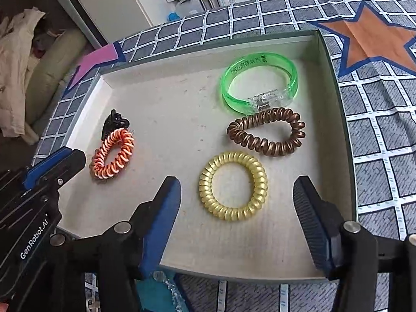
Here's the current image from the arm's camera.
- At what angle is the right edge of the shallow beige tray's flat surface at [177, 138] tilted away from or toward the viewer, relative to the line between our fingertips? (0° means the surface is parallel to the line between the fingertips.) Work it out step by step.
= Normal (right, down, forward): (-0.36, -0.43, -0.82)
Line between the fingertips: (0.99, 0.01, -0.11)
Result: 16° toward the viewer
